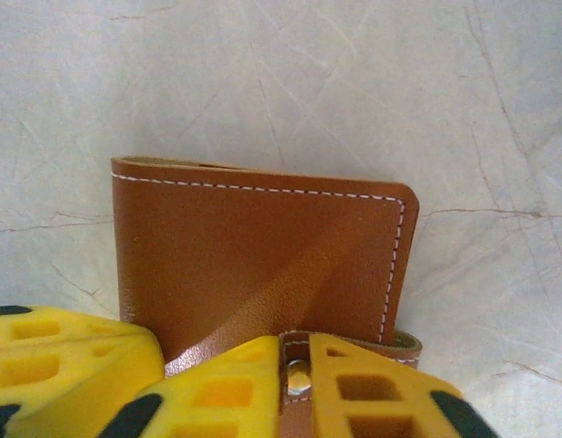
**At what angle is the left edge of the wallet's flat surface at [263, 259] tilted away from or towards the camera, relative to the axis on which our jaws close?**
Away from the camera by 2 deg

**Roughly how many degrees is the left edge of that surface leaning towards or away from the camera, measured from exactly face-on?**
Away from the camera by 7 deg

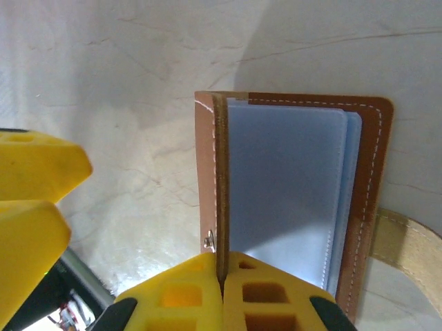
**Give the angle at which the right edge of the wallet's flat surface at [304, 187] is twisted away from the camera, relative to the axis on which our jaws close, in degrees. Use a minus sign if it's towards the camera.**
-25

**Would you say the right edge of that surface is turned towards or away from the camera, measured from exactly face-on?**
Towards the camera

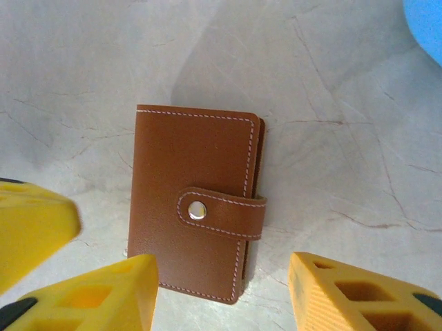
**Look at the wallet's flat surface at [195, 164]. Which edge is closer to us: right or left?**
The right edge

